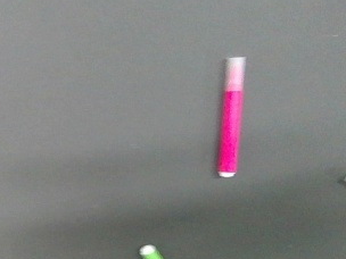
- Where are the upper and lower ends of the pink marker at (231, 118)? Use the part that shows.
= (236, 57) and (227, 176)
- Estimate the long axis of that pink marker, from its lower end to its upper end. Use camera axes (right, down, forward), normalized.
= [0.02, -0.99, -0.13]
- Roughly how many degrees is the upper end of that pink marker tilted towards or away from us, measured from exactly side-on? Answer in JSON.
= {"direction": "towards", "degrees": 6}
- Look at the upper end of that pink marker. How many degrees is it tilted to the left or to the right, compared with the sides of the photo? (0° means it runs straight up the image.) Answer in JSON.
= {"direction": "right", "degrees": 4}
